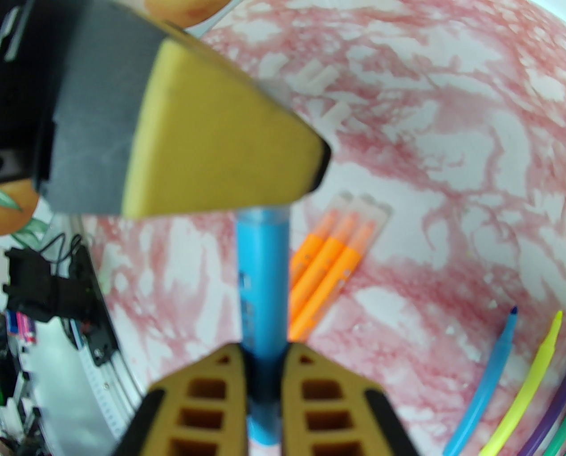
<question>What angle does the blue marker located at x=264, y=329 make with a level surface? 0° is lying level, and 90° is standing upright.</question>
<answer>22 degrees</answer>
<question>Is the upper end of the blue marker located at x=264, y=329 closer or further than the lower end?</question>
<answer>closer</answer>
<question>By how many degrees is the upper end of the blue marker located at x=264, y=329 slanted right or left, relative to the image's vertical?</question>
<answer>0 degrees</answer>
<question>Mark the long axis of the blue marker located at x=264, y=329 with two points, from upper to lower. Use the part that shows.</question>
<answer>x=265, y=206 and x=264, y=445</answer>
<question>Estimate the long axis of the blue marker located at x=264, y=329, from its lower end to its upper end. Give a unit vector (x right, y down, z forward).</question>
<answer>[0.01, -0.99, -0.13]</answer>
